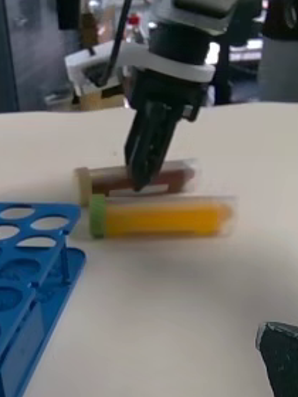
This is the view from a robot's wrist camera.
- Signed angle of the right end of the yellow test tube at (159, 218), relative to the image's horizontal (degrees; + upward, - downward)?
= 2
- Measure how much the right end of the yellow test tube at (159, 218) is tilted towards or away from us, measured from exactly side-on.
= Away by 4°
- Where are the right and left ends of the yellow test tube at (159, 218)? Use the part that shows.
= (233, 215) and (90, 220)
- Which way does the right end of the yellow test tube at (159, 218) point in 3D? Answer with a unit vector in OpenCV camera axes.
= (1.00, -0.03, 0.05)
